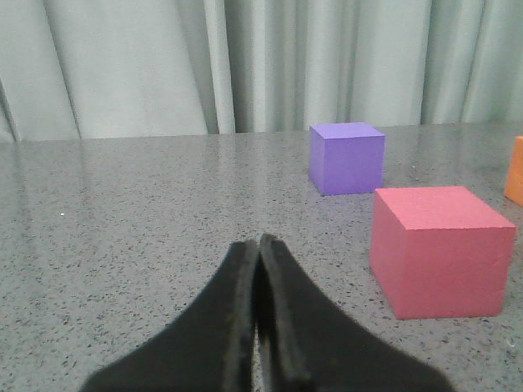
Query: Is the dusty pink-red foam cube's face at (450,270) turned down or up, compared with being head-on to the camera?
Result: down
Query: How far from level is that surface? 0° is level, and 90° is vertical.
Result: 90°
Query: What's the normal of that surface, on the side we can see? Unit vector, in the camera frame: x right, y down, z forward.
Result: x=0.02, y=0.40, z=-0.92
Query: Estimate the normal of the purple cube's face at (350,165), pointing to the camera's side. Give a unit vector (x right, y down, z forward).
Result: x=0.12, y=0.40, z=-0.91
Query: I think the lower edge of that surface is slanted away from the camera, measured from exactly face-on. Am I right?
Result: yes
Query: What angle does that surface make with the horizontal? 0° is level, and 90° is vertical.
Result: 89°
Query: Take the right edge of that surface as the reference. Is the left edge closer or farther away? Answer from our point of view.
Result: closer
